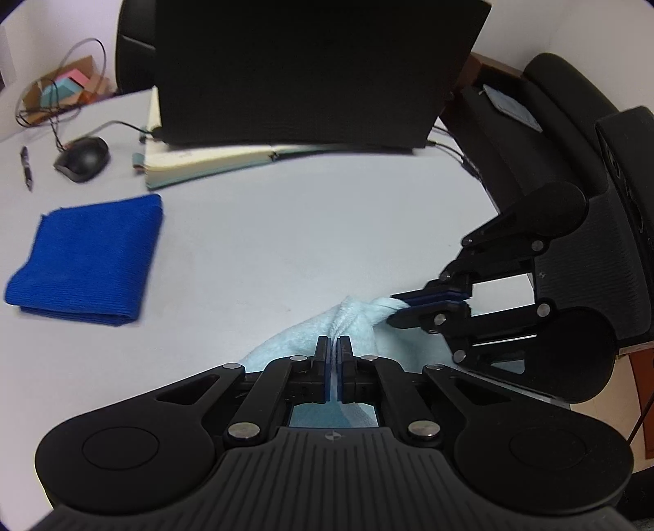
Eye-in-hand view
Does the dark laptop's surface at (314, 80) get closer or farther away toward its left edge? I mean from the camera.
closer
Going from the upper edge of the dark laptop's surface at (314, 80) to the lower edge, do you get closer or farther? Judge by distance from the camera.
farther
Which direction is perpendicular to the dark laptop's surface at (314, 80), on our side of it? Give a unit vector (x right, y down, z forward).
(0.22, 0.85, -0.47)
